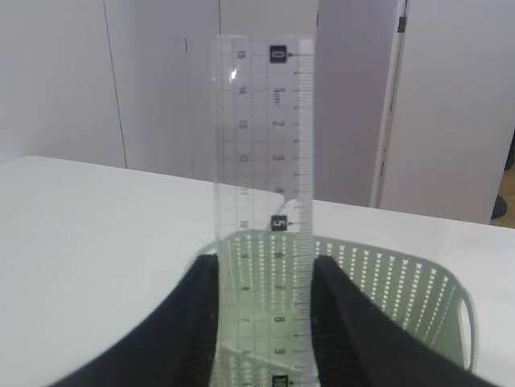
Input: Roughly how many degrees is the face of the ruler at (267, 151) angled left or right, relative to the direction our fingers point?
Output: right by 1°
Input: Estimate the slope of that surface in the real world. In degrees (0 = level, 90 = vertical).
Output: 75°
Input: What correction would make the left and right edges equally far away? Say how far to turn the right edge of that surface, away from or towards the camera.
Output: turn it towards the camera by 3°
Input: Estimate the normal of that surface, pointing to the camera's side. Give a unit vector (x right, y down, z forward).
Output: x=0.02, y=0.17, z=-0.99
